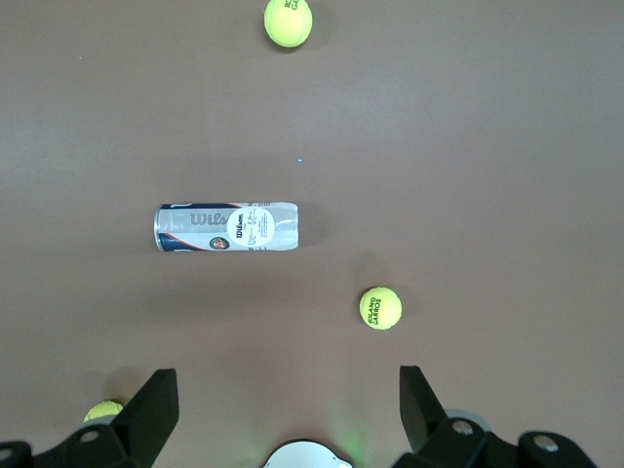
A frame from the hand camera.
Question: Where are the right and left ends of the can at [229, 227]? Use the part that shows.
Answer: [298, 225] and [154, 228]

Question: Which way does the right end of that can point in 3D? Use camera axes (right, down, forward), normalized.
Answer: x=1.00, y=-0.02, z=0.03

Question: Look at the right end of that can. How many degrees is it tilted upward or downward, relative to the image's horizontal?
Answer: 1 degree up

